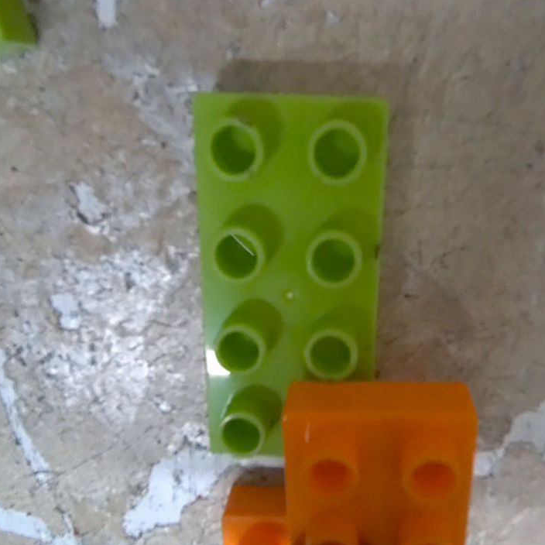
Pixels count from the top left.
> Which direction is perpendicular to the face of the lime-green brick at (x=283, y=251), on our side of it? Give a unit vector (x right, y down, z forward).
[-0.17, 0.28, -0.94]
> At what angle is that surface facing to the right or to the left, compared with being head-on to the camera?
9° left
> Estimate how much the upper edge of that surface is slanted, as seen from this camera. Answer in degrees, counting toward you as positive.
14
